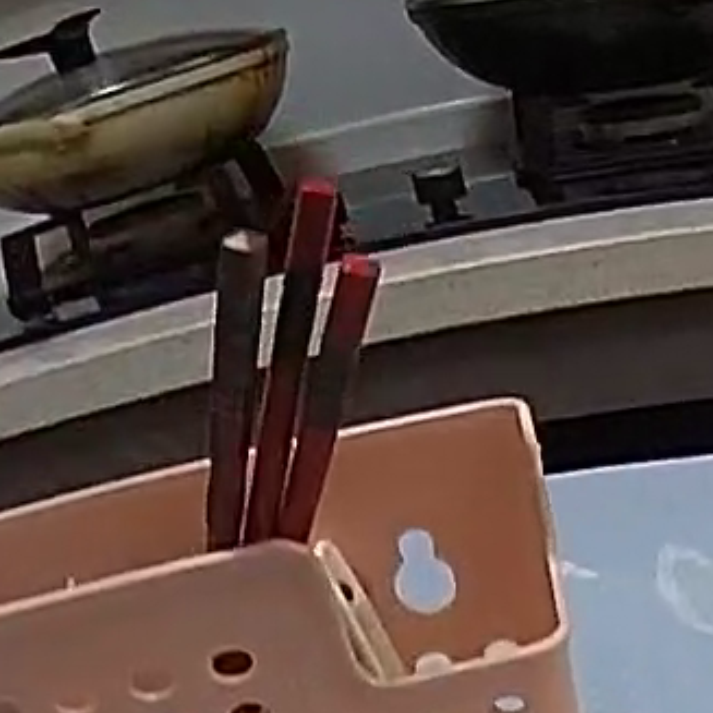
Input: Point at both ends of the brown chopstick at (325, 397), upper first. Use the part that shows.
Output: (362, 255) and (289, 541)
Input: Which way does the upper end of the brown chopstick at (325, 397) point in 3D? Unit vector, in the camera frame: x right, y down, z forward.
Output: x=0.21, y=-0.80, z=-0.56
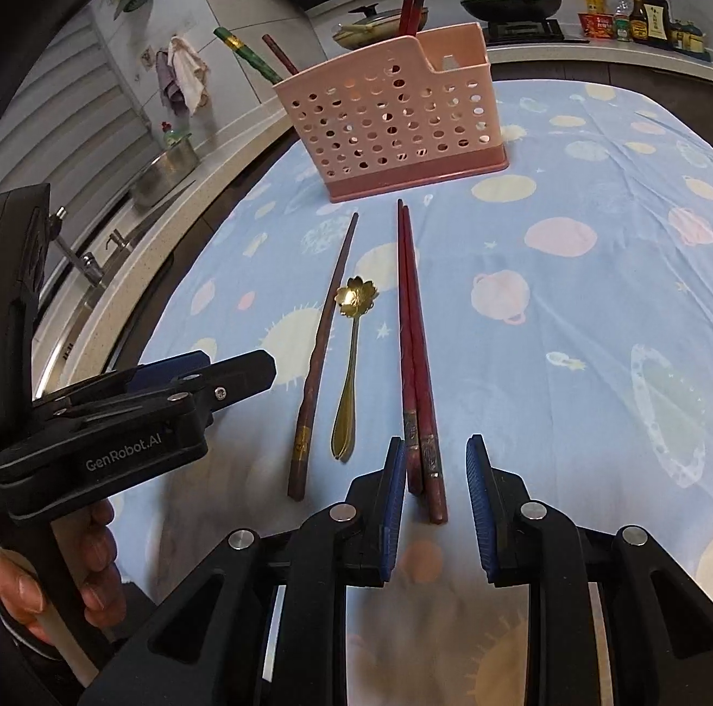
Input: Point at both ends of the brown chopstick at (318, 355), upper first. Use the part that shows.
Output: (356, 212) and (295, 500)
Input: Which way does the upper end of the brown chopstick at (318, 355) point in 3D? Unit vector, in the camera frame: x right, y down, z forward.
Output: x=0.12, y=-0.83, z=0.55
